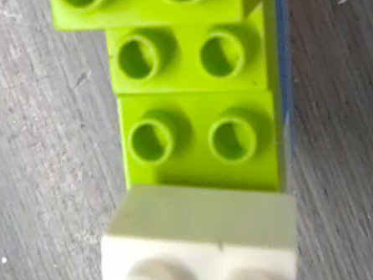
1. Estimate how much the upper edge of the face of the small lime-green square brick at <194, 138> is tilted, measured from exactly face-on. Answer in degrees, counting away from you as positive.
-21
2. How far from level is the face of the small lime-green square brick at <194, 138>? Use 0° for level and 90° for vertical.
6°
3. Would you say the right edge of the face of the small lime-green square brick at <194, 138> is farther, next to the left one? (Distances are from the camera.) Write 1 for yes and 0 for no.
0
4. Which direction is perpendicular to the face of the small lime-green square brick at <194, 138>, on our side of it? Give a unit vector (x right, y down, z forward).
[-0.18, 0.35, -0.92]
